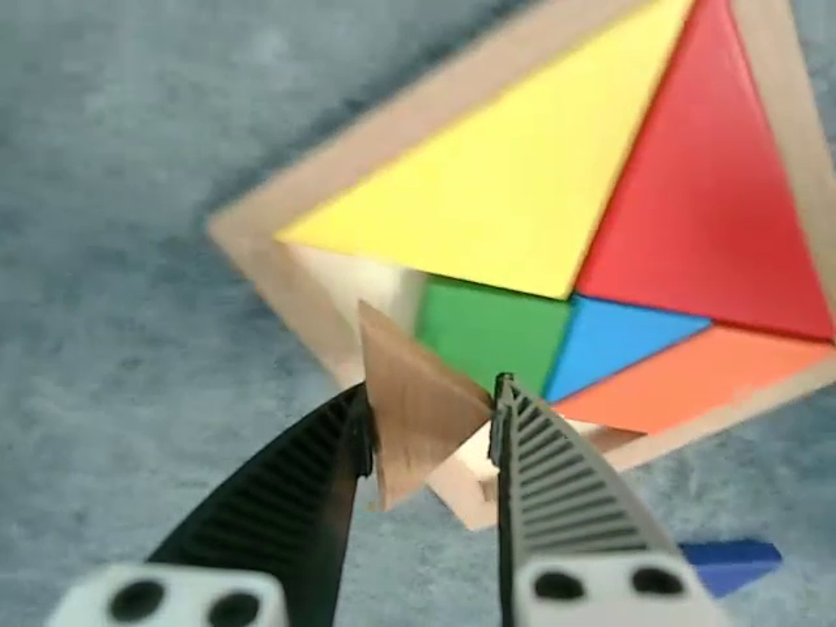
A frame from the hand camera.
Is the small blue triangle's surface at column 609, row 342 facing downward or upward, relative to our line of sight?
Down
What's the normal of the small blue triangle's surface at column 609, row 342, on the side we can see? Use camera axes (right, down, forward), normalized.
[-0.02, 0.51, -0.86]
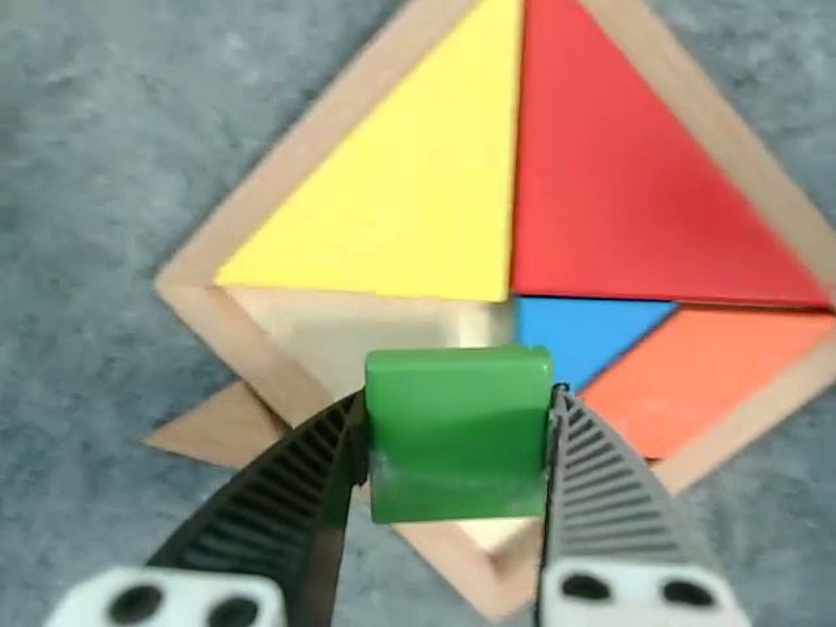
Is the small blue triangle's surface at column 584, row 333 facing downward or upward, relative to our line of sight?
Down
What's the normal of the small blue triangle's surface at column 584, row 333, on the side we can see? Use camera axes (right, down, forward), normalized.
[-0.13, 0.26, -0.96]
